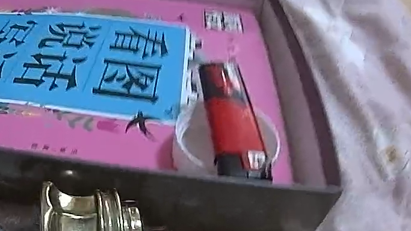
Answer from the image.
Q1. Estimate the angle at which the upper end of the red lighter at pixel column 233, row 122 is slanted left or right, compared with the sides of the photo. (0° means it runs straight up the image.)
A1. Left by 15 degrees

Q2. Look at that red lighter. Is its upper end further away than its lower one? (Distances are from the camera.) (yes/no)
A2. Yes

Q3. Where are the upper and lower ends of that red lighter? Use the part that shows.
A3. column 214, row 59 and column 248, row 186

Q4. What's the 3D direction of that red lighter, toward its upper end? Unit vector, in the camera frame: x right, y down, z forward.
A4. x=-0.13, y=-0.66, z=0.74

